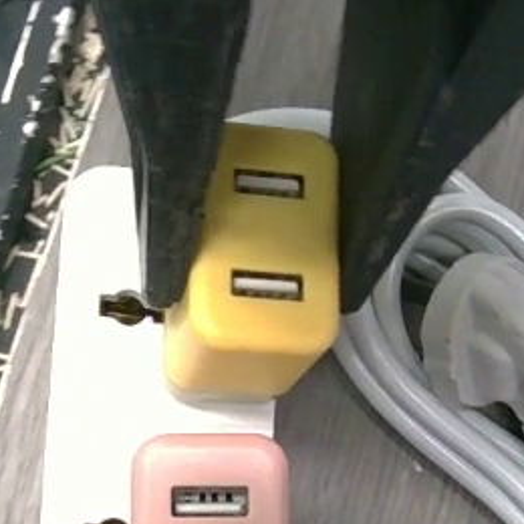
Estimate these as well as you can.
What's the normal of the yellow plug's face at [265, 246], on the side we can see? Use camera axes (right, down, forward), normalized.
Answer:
(0.22, -0.34, -0.91)
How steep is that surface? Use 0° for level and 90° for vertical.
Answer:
6°.
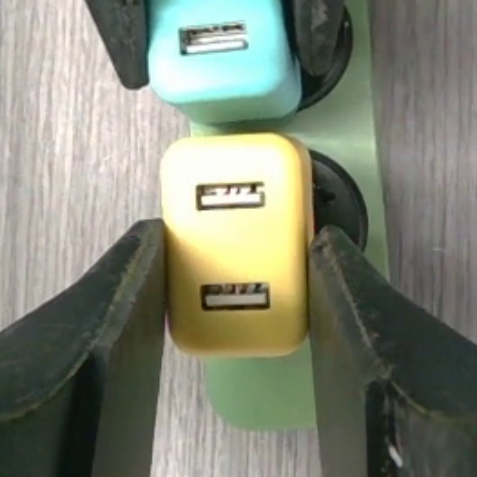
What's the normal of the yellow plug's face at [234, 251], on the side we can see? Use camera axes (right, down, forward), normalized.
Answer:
(-0.07, 0.06, -1.00)
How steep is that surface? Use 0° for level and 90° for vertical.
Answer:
2°.
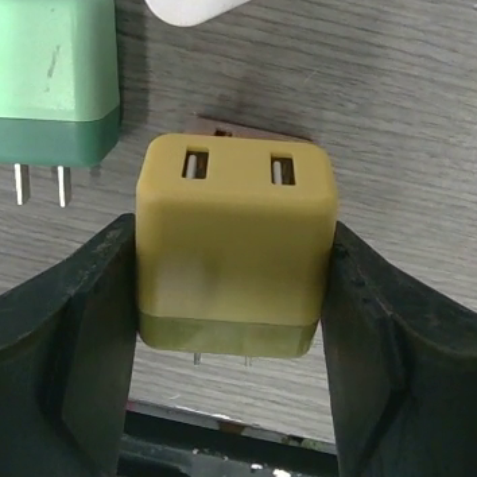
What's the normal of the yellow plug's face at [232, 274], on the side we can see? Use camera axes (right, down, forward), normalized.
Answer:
(-0.01, 0.53, -0.85)
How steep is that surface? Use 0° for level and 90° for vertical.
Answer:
6°.
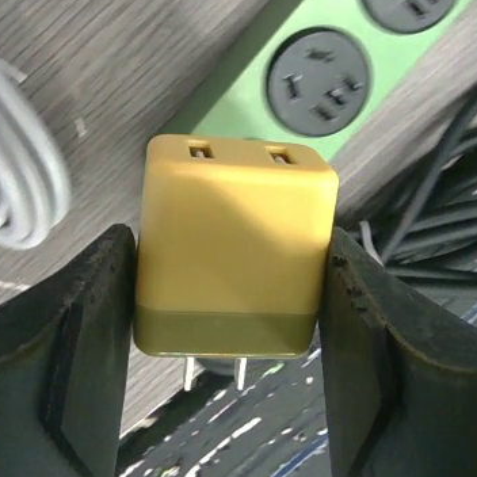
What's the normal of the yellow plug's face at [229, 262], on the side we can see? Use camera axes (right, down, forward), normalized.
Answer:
(0.11, 0.41, -0.90)
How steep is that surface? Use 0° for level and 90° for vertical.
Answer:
6°.
